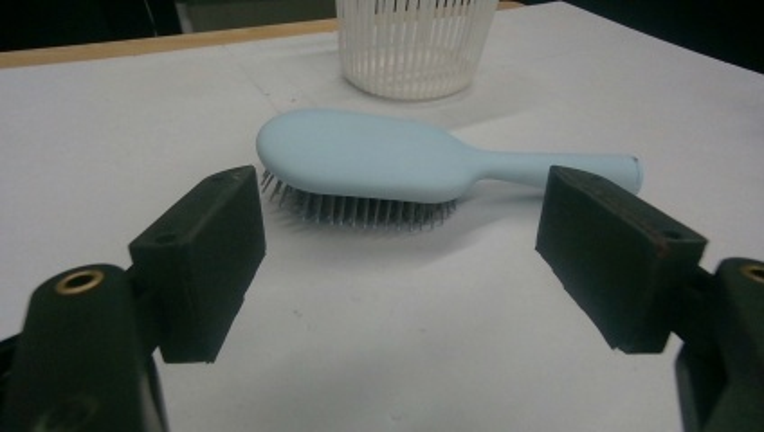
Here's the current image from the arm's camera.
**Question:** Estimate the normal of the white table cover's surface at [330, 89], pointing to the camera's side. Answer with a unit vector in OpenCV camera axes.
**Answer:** (0.08, -0.72, -0.69)

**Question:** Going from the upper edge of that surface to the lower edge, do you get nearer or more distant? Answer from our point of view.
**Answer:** nearer

